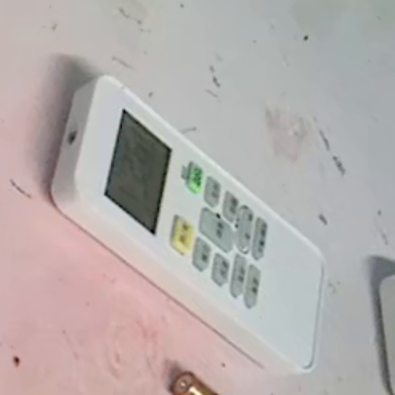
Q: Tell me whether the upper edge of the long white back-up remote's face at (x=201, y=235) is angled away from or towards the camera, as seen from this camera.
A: Away
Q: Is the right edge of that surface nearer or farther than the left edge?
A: Farther
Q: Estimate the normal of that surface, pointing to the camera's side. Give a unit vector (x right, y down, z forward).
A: (0.76, -0.27, -0.59)
